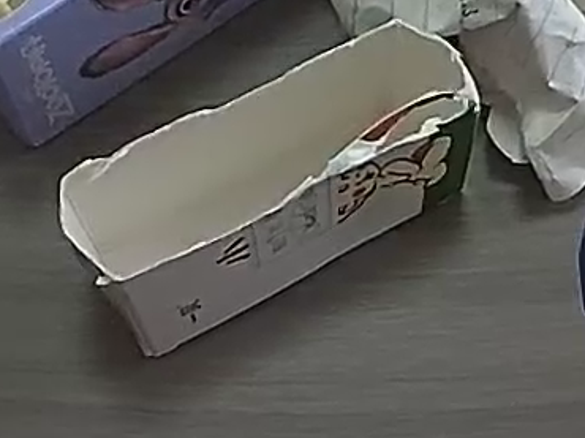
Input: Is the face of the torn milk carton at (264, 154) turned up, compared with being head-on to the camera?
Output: Yes.
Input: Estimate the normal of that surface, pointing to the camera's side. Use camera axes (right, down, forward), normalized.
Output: x=-0.01, y=-0.42, z=-0.91
